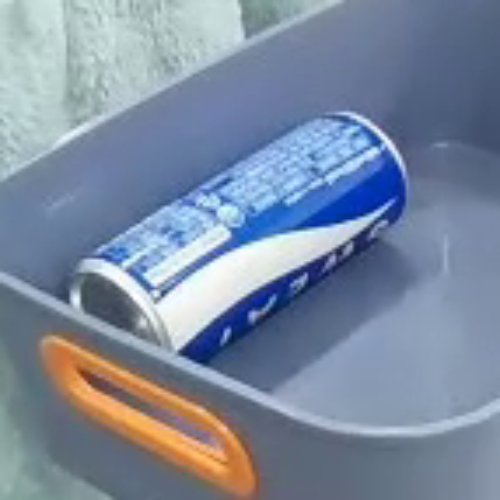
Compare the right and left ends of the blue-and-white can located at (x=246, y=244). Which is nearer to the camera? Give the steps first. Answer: Ends: right (x=401, y=155); left (x=94, y=337)
Axis, left to right (right, down, forward): x=0.71, y=-0.44, z=0.55
Result: Left.
